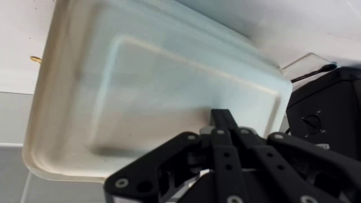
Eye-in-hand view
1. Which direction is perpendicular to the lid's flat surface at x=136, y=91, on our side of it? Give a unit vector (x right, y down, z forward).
(0.41, 0.21, -0.89)
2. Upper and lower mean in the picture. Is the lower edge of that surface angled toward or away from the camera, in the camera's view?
Away
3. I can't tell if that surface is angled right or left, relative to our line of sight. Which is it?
Right
